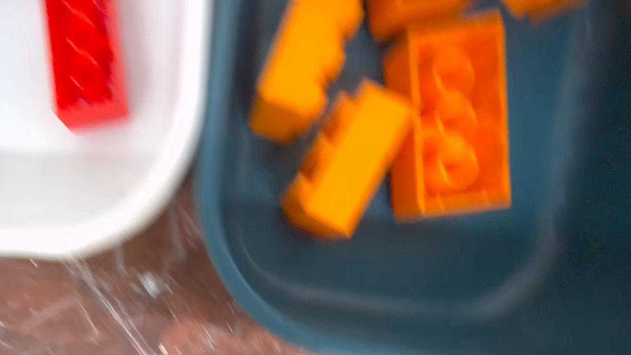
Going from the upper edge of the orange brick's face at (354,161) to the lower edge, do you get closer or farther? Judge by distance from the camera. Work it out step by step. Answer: Normal (right, down, forward): x=0.30, y=-0.24, z=-0.92
Result: Closer
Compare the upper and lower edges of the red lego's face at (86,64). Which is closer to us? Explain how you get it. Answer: Normal (right, down, forward): x=0.36, y=-0.26, z=-0.90
Result: Lower
